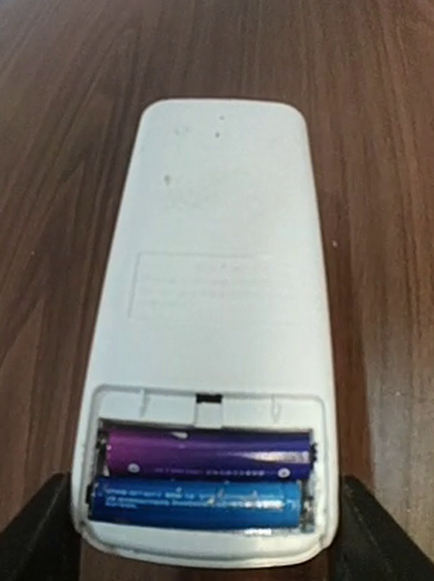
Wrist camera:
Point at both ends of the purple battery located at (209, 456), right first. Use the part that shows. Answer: (312, 453) and (105, 452)
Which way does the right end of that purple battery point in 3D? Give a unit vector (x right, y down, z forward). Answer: [1.00, 0.00, 0.00]
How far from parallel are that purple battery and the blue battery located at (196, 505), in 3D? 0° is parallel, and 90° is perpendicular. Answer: 1°
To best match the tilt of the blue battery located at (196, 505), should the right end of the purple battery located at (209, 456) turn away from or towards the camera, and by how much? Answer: turn it 1° away from the camera
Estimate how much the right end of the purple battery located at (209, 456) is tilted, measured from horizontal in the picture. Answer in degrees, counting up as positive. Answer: 0
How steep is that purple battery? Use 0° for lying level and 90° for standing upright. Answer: 20°
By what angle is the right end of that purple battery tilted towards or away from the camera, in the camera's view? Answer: 1° towards the camera
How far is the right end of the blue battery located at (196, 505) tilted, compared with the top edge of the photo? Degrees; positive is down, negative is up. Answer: 2
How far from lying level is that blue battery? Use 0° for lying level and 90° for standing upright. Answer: 21°
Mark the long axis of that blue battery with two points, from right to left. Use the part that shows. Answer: (301, 504) and (91, 499)
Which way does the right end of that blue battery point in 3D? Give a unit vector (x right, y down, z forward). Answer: [1.00, 0.02, 0.02]
